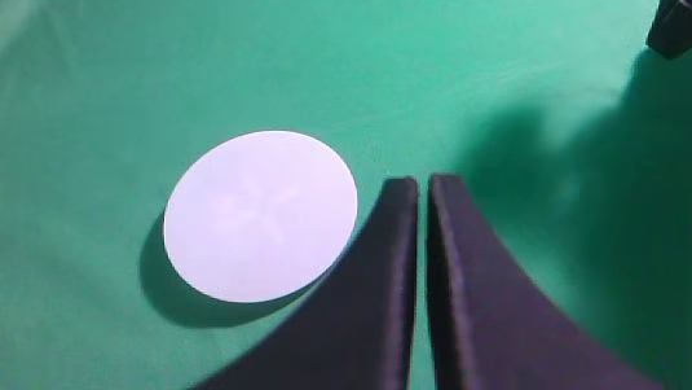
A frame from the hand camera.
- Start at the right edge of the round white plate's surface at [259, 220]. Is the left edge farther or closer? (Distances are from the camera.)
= Farther.
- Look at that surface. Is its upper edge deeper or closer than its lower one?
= Deeper.
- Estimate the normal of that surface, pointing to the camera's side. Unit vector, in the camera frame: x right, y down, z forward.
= [-0.10, -0.51, -0.85]
